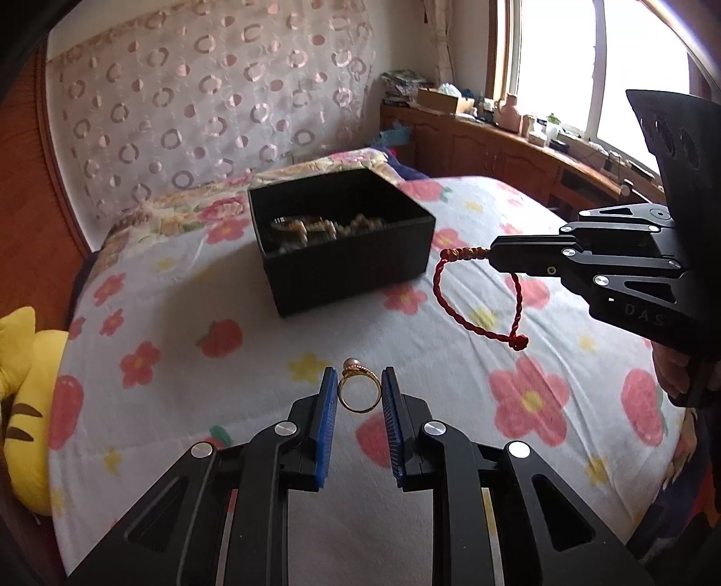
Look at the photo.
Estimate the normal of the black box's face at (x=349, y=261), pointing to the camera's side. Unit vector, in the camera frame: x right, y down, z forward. [0.40, 0.65, -0.65]
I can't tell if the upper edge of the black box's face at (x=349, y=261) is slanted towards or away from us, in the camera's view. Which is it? towards
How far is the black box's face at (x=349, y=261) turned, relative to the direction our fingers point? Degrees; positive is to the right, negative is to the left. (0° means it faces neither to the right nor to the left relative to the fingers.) 27
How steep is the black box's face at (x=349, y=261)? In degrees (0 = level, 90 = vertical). 89 degrees
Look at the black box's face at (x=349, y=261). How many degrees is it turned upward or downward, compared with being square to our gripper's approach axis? 32 degrees down
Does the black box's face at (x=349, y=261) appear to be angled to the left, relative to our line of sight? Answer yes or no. no
